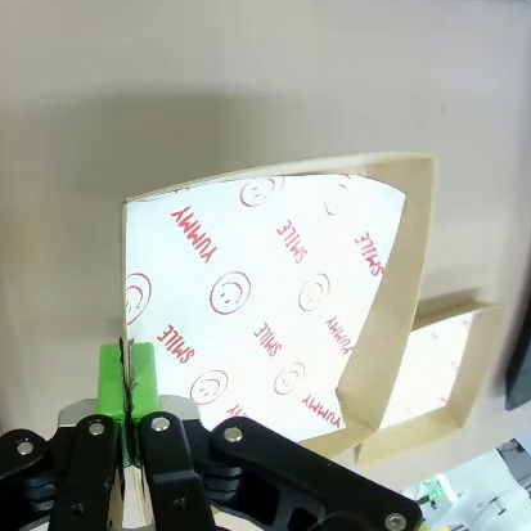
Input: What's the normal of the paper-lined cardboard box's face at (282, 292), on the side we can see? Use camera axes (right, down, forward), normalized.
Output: x=0.49, y=0.40, z=-0.78
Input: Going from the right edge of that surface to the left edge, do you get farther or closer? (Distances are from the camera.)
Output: closer
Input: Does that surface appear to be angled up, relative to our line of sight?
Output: no
